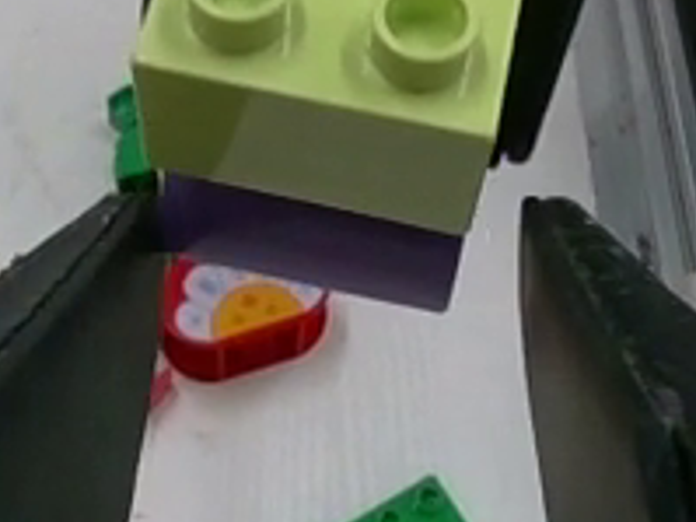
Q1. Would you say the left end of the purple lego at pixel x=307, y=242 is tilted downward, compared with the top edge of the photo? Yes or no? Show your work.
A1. Ends: left x=157, y=211; right x=456, y=273
Result: no

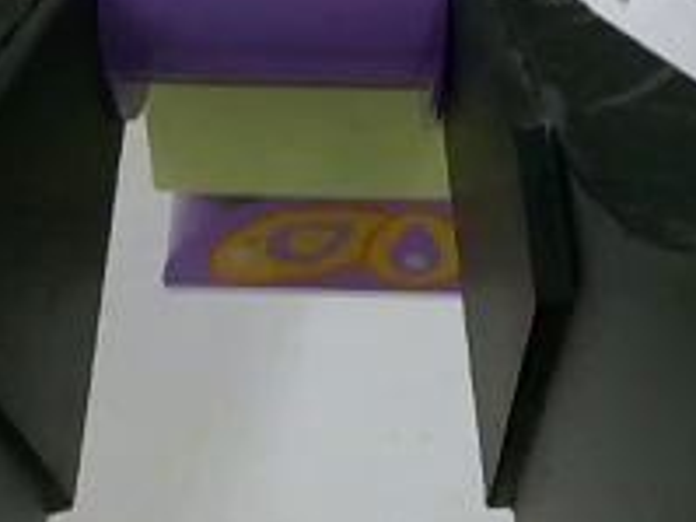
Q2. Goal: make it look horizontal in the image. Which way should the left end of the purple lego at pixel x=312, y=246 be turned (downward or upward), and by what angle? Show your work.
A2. Ends: left x=167, y=241; right x=456, y=250
Result: turn it downward by 2°

